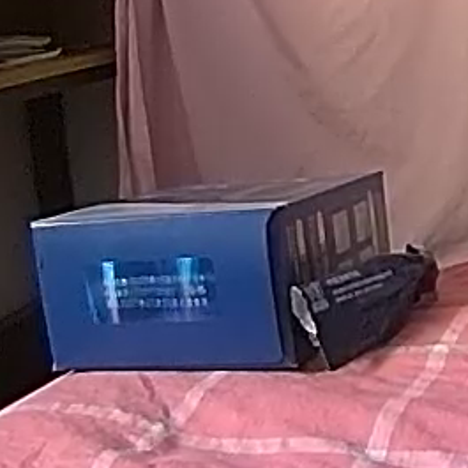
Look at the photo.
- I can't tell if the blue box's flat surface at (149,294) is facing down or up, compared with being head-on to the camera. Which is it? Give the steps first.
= Normal (right, down, forward): x=-0.49, y=0.17, z=-0.86
Result: down
